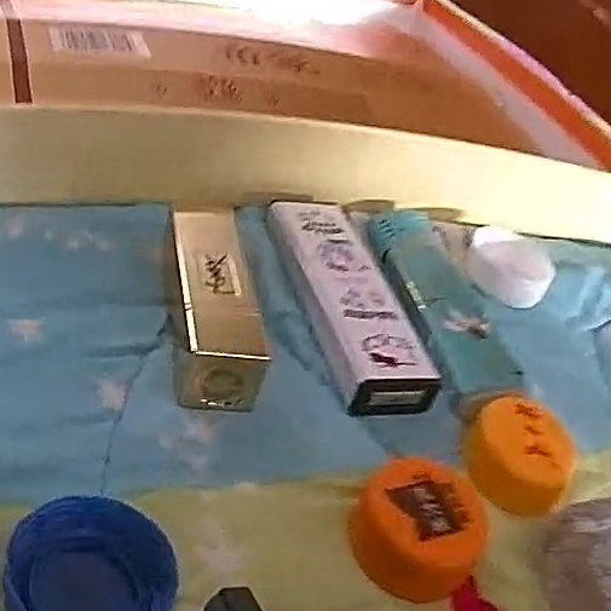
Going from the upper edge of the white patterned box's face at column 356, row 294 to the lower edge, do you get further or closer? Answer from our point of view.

Closer.

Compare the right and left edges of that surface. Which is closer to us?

The left edge.

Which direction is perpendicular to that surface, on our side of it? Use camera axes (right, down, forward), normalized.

[0.28, -0.76, -0.59]

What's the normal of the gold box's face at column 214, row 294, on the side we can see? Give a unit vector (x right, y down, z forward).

[0.29, -0.74, -0.60]

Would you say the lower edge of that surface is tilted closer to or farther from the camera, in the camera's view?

Closer to the camera.

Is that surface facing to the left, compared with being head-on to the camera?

No.

